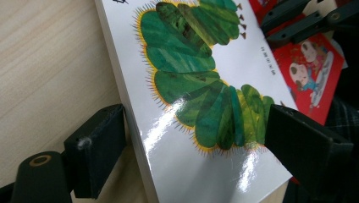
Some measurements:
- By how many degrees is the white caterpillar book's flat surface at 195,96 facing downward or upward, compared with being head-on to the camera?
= upward by 19°
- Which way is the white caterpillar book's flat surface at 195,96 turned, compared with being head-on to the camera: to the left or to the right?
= to the right
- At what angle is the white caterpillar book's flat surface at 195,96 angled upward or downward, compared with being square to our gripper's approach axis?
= upward by 34°
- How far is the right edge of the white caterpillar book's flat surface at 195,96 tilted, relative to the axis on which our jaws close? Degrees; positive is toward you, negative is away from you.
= -23
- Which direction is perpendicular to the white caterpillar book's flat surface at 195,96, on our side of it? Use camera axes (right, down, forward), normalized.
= [0.40, -0.26, -0.88]
